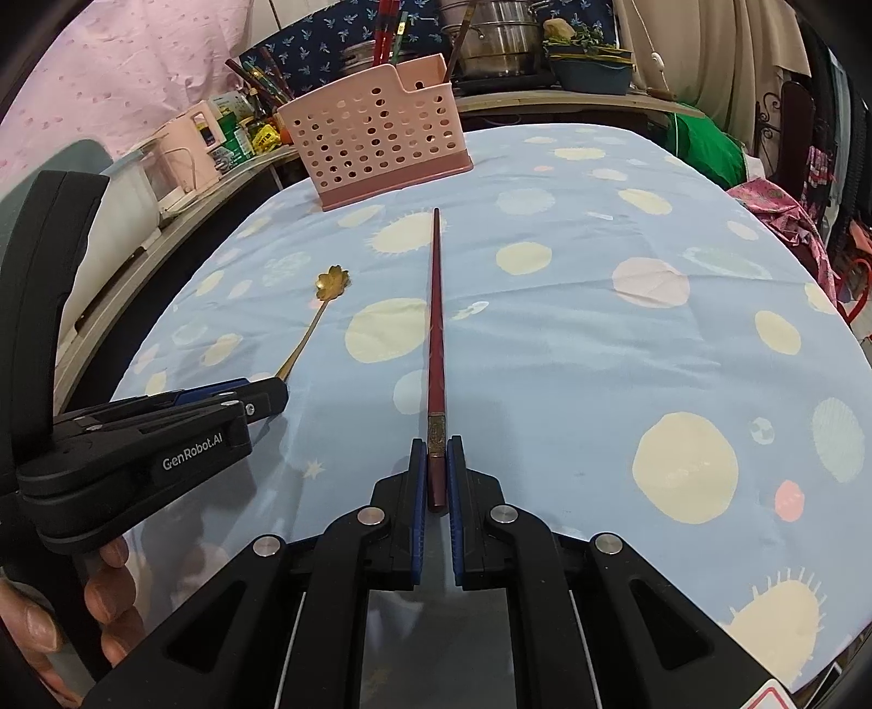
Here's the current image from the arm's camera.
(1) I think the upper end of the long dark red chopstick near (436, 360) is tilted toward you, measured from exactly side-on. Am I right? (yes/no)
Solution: No.
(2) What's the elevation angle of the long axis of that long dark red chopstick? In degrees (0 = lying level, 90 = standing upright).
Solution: 1 deg.
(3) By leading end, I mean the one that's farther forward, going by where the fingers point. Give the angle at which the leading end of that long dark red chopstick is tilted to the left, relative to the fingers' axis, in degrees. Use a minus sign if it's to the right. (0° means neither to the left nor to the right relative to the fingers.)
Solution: 1
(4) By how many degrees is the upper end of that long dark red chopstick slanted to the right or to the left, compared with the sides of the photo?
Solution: 0 deg.
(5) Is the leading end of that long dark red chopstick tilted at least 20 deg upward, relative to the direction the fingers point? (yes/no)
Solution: Yes.
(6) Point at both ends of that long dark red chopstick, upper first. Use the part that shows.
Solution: (435, 208) and (437, 513)
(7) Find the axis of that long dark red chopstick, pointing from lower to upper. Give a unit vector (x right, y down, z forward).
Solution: x=0.00, y=-0.73, z=0.68
